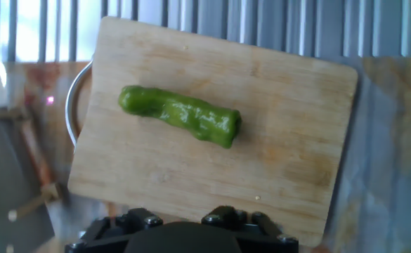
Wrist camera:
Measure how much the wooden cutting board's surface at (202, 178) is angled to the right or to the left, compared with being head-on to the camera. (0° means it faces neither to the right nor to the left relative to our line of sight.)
right by 3°

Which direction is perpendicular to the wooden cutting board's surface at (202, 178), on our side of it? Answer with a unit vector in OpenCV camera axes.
x=0.06, y=0.05, z=-1.00

